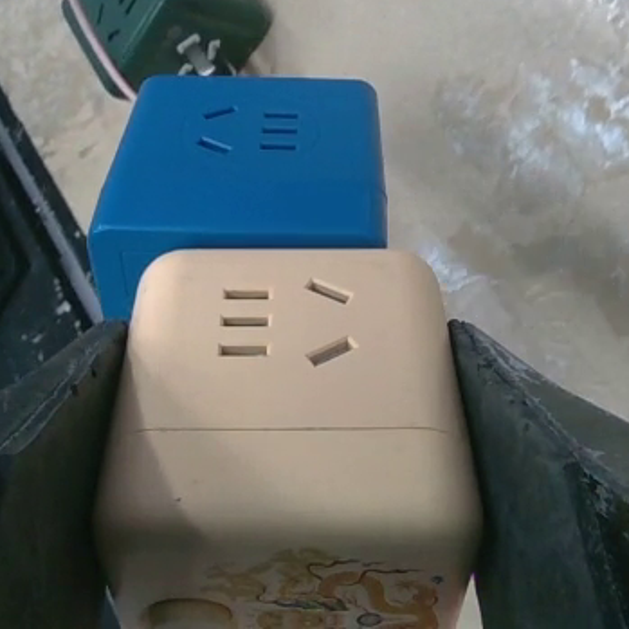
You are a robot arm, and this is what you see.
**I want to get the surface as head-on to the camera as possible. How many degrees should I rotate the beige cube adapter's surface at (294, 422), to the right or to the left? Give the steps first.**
Normal (right, down, forward): [0.01, -0.63, -0.78]
Result: Turn it to the right by 1 degree.

